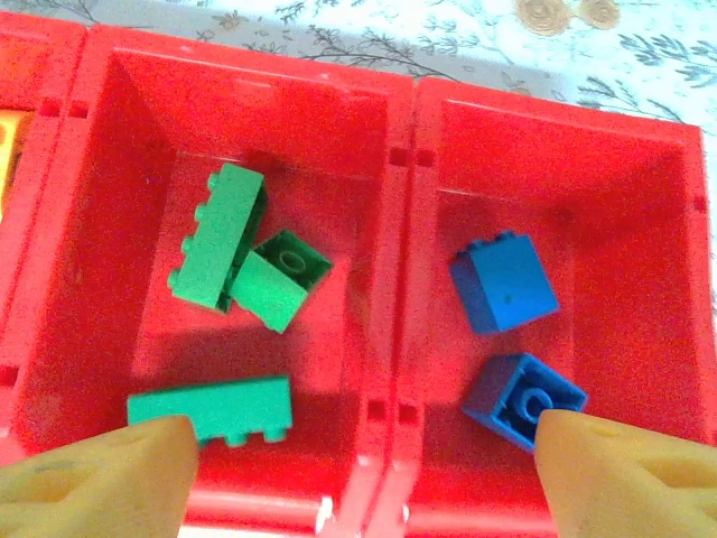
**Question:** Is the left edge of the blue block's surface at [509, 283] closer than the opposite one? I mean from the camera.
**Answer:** Yes.

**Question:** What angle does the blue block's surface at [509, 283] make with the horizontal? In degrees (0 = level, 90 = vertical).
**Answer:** 2 degrees.

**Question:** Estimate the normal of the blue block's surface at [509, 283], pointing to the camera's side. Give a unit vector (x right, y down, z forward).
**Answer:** x=0.08, y=-0.22, z=-0.97

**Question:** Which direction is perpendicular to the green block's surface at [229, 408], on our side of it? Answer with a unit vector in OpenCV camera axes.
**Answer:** x=0.11, y=-0.21, z=-0.97

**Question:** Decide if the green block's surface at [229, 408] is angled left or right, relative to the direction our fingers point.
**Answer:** Right.

